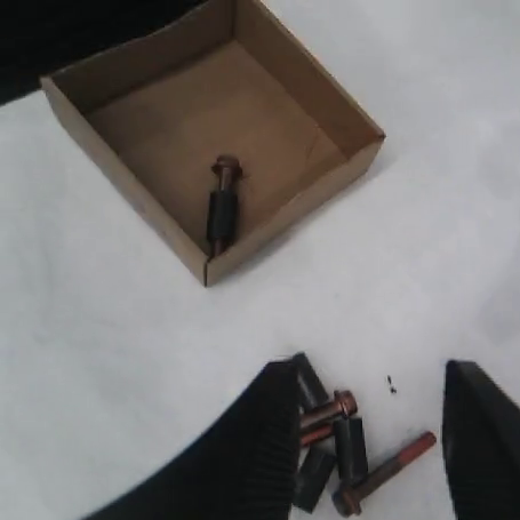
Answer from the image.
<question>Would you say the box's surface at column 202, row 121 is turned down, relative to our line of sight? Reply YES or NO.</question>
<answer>NO</answer>
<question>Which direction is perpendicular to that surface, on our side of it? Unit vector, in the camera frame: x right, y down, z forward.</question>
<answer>x=0.09, y=-0.32, z=-0.94</answer>
